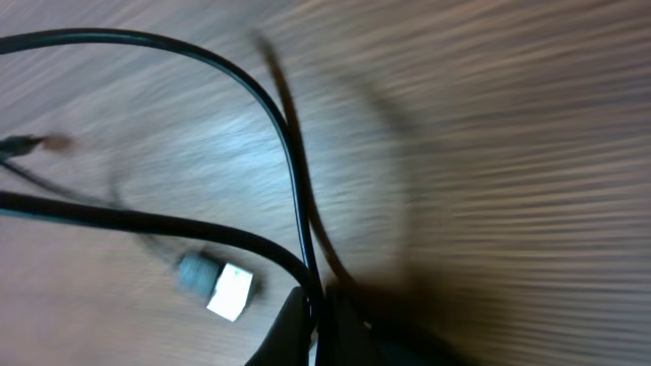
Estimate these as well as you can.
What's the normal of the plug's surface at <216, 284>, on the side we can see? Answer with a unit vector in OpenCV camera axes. [-0.44, 0.12, -0.89]
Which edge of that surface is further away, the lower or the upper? lower
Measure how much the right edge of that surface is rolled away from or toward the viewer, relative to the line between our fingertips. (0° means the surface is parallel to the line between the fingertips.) 26° toward
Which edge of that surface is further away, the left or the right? left
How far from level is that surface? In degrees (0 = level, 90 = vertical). 2°
